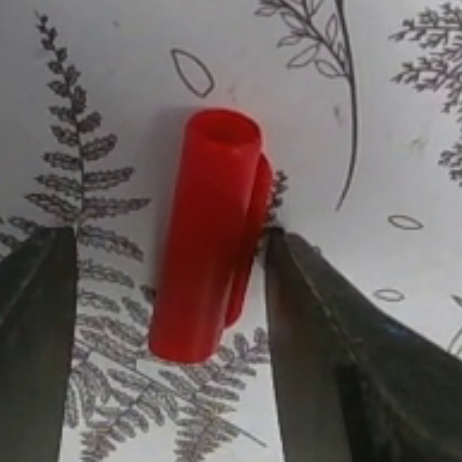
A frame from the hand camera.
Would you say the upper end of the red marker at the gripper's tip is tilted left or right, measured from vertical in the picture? Right
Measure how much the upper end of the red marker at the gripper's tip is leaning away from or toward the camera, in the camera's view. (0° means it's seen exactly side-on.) 38° toward
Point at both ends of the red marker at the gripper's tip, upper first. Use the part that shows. x=238, y=112 and x=185, y=363
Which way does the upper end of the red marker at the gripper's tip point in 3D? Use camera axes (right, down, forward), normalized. x=0.18, y=-0.79, z=-0.59
